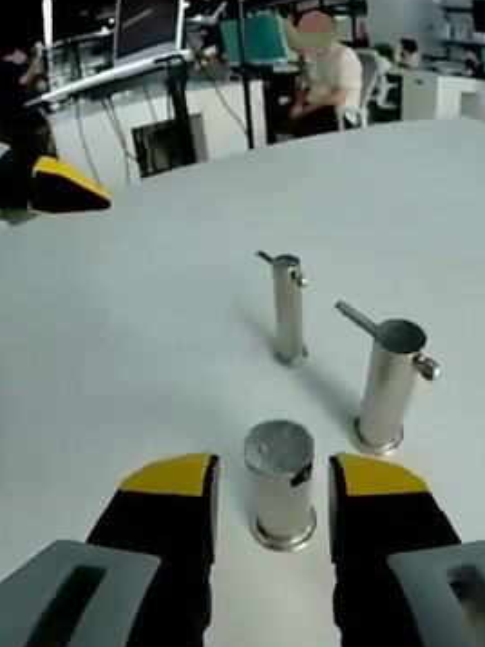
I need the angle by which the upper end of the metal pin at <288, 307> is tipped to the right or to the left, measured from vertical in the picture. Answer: 3 degrees to the left
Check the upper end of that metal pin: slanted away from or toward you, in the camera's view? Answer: toward me
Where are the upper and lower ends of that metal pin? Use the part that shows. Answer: <285, 251> and <291, 363>
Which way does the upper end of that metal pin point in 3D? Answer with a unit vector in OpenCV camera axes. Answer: x=-0.11, y=-0.75, z=-0.65
